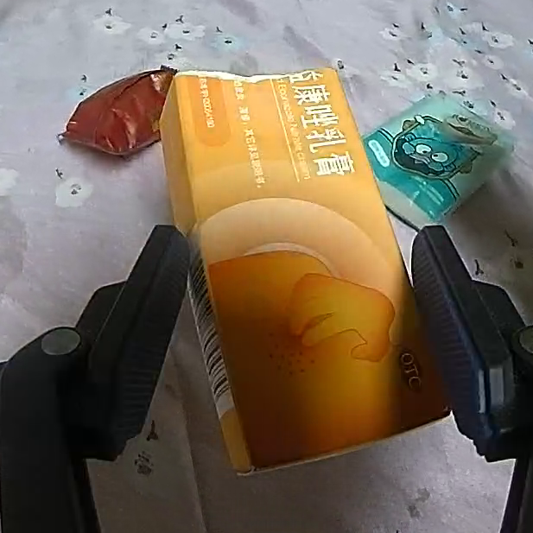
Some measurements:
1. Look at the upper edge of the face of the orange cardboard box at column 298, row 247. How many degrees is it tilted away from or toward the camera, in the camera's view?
Away by 24°.
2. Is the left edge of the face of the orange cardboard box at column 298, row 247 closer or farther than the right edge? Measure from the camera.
Closer.
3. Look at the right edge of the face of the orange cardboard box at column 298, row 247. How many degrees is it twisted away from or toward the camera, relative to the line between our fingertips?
Away by 8°.
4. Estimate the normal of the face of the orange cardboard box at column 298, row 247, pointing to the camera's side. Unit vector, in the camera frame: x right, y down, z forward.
x=0.11, y=-0.36, z=-0.93
